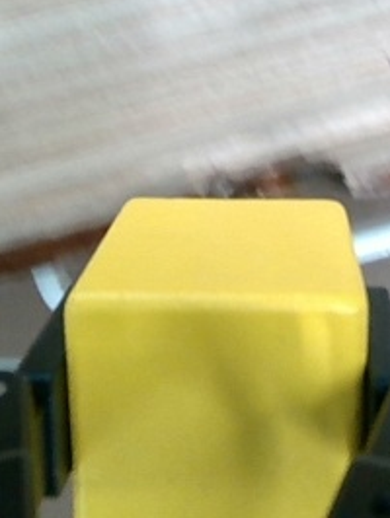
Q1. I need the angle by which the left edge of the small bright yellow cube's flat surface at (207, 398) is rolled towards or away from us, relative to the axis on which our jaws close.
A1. 0 degrees.

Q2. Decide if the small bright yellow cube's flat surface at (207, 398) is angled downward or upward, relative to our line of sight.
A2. Downward.

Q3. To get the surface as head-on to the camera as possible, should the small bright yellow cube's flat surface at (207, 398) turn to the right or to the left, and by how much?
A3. Turn it 5 degrees to the right.

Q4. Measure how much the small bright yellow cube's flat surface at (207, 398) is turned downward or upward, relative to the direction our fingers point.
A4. 1 degree downward.

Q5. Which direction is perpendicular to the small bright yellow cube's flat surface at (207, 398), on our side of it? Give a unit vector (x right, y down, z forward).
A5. x=-0.09, y=0.39, z=-0.92

